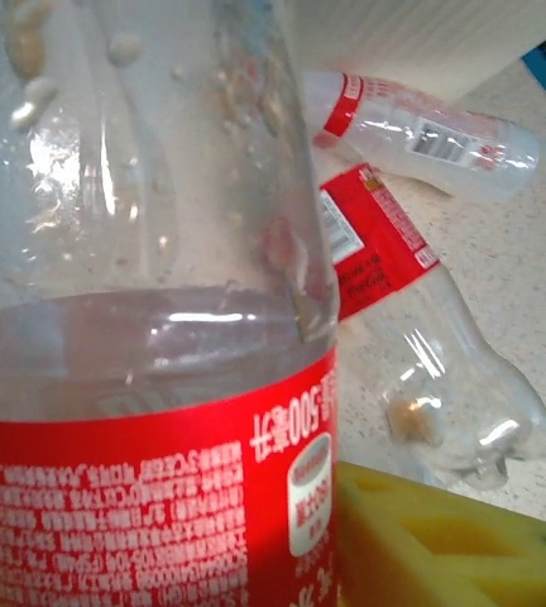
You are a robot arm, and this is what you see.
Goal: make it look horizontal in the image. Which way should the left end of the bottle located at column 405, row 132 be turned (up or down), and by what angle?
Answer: turn it down by 20°
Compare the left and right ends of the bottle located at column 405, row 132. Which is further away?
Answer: right
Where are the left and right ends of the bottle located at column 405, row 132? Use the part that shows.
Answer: column 296, row 92 and column 530, row 178
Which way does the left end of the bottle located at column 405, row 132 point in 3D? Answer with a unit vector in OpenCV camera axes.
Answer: (-0.90, -0.30, -0.33)
